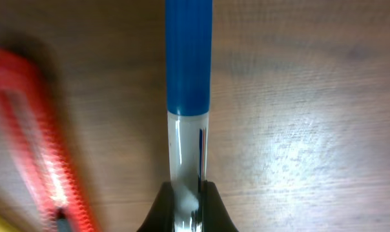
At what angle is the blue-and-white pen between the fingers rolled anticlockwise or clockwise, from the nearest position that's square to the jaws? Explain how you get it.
Ends: upper (190, 0); lower (187, 231)
Axis, lower to upper (right, down, forward): x=0.02, y=-0.96, z=-0.27
Fingers: x=-0.02, y=-0.42, z=0.91
Result: 0 deg.
